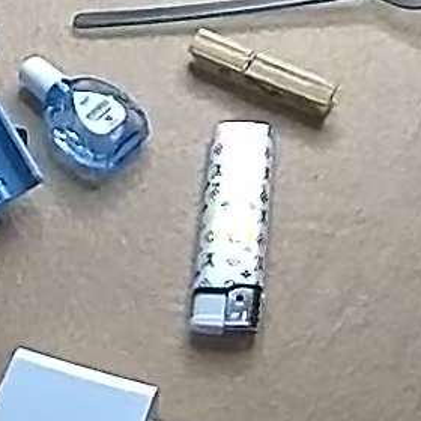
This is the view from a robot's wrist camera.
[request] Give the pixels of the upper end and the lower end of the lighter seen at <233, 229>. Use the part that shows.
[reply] <244, 121> and <219, 336>
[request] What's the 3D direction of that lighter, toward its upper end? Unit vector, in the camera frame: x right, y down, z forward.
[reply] (0.10, -0.91, 0.40)
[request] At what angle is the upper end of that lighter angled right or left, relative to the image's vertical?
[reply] Right by 7°
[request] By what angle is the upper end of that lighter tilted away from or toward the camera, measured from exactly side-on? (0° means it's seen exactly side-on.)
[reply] Away by 23°
